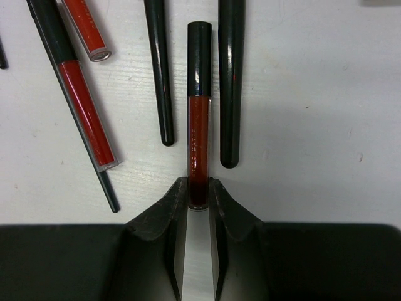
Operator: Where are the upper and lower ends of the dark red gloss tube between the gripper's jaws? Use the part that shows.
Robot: 199,21 and 197,210
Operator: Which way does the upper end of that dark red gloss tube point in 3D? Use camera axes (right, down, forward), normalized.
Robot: [0.01, -0.98, -0.18]
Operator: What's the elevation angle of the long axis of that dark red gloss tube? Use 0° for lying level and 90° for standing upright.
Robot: 1 degree.
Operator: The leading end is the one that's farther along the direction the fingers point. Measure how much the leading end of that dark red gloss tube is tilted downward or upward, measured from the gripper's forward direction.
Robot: Up by 51 degrees.
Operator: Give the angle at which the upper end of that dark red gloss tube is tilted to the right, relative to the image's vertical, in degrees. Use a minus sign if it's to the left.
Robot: 1
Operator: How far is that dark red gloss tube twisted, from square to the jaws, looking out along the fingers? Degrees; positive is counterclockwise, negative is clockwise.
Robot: -2
